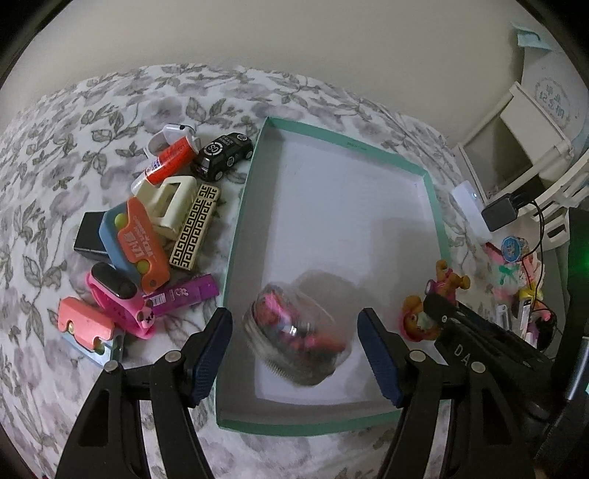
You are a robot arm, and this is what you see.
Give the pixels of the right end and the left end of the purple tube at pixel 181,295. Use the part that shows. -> 216,282 and 147,307
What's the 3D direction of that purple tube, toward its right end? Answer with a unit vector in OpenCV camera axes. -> [0.86, -0.29, 0.42]
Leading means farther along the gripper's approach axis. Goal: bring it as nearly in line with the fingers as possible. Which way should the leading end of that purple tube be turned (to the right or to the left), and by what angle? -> Turn it left by 62 degrees.
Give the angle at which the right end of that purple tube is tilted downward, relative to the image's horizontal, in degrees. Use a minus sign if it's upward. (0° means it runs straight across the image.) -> -20
